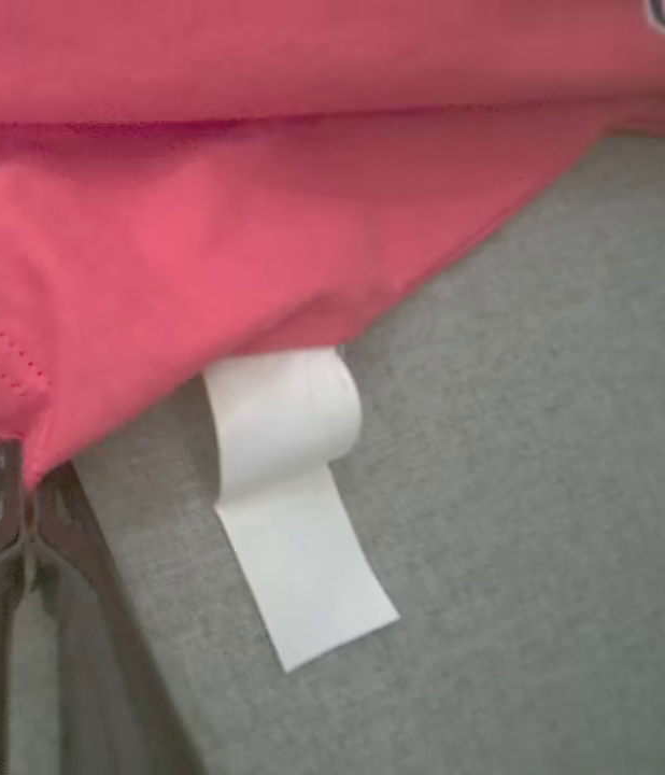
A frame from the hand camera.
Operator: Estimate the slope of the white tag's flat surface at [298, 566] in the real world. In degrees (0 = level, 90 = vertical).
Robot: 4°
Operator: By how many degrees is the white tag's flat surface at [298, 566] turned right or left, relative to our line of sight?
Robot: 31° right
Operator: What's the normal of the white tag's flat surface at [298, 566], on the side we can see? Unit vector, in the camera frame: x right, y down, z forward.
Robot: x=0.56, y=-0.20, z=-0.80
